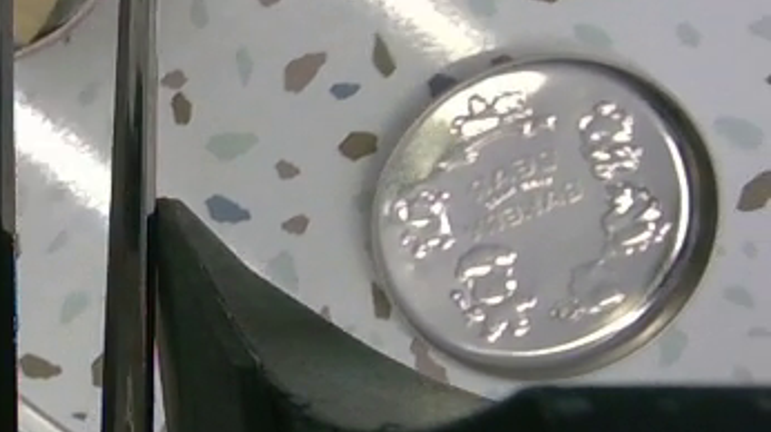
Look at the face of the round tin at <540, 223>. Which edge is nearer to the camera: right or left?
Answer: The left edge.
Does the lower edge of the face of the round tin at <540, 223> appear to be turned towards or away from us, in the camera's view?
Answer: Away from us.
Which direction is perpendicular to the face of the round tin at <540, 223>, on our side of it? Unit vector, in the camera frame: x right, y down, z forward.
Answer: [0.26, 0.28, -0.92]
